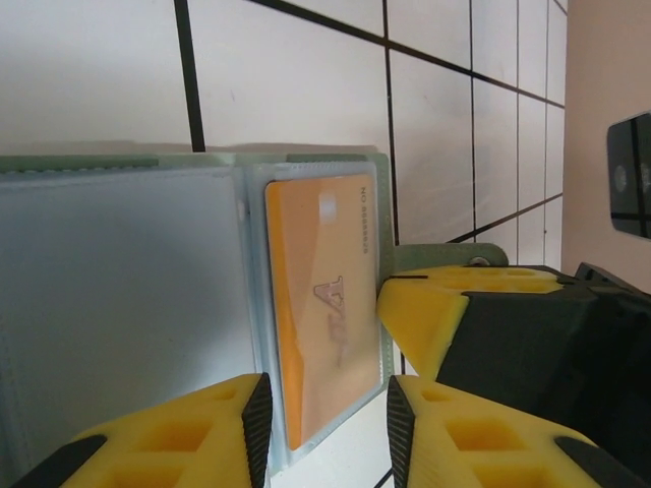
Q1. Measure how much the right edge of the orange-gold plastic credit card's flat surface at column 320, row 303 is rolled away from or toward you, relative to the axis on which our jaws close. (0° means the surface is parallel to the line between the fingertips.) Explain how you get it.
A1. Normal (right, down, forward): (0.77, 0.06, -0.63)
Line between the fingertips: (1.00, 0.00, 0.00)
Result: Away from me by 51 degrees.

